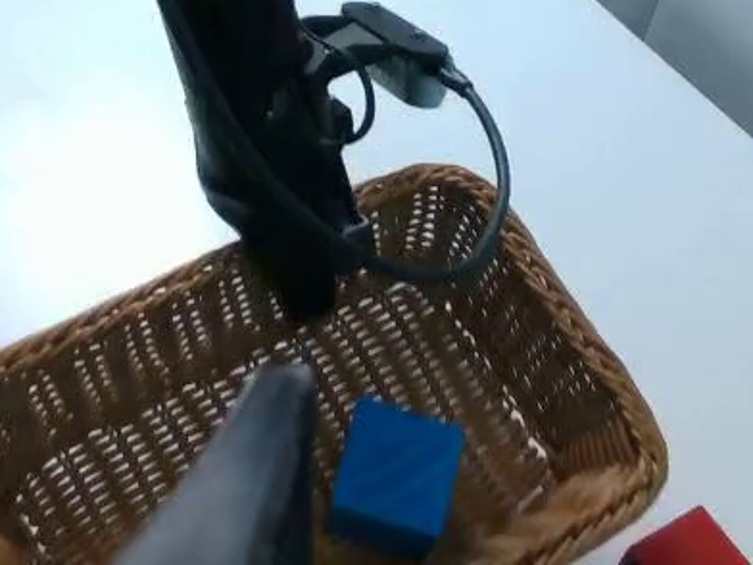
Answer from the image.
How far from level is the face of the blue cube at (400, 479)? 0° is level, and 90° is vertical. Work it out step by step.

Normal (right, down, forward): x=0.09, y=-0.62, z=-0.78
Up: x=0.15, y=-0.64, z=-0.75
Result: 4°

